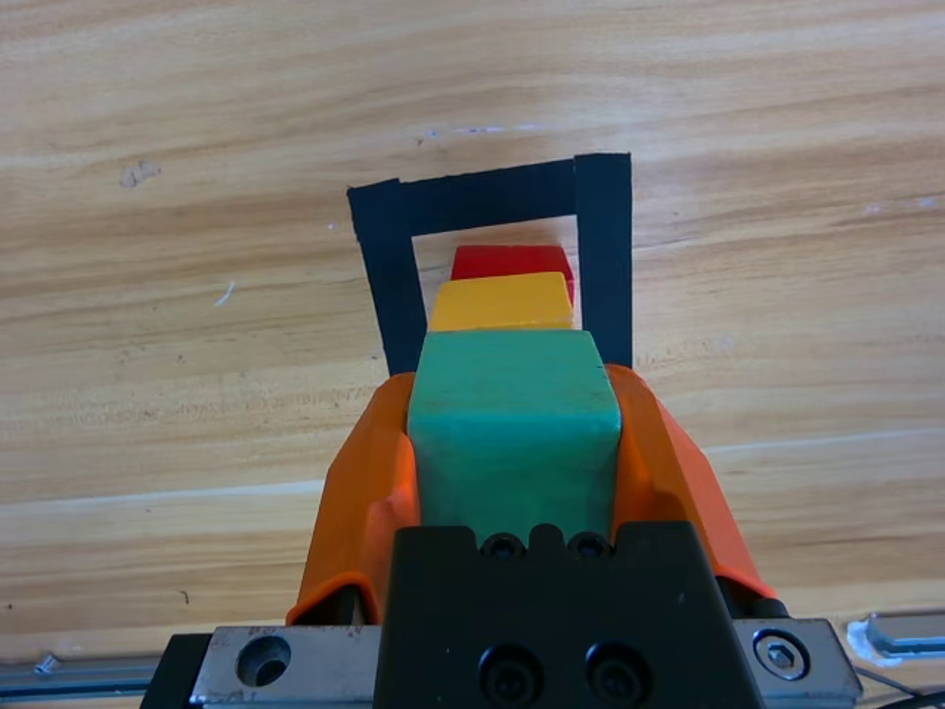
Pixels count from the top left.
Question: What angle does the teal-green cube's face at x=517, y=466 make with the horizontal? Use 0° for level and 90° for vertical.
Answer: 4 degrees

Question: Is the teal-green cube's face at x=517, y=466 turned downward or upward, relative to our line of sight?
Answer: Downward

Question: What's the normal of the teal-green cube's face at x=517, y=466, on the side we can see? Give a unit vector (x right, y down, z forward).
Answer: [0.03, 0.44, -0.90]

